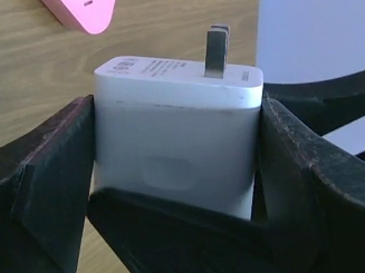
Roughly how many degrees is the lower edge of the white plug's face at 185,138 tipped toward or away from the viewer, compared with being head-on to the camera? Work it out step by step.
Normal (right, down, forward): [-0.14, 0.40, -0.91]
Result: Away by 24°
